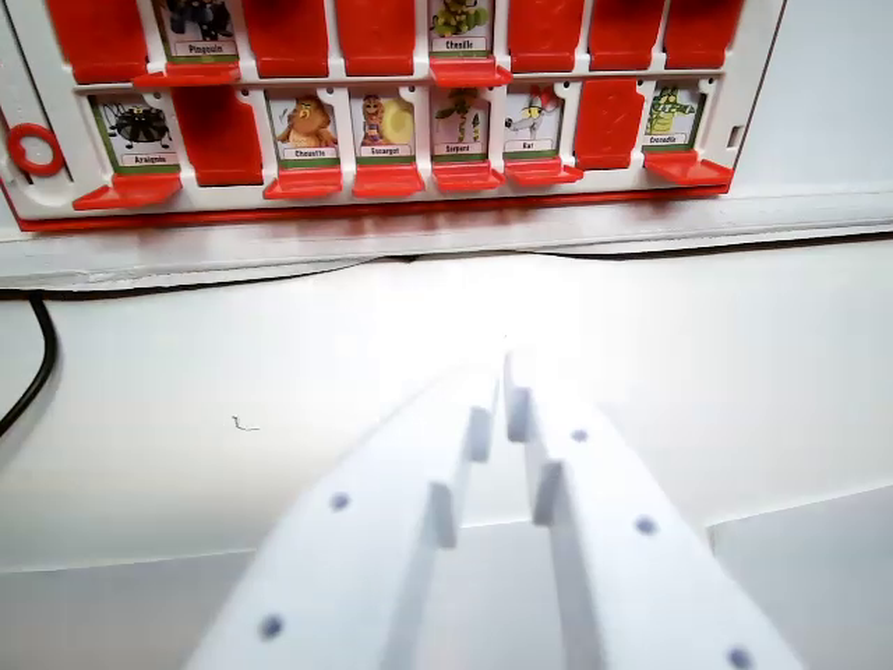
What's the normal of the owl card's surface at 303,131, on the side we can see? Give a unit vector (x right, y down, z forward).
(0.14, 0.61, -0.78)

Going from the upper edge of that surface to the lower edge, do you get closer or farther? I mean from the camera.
farther

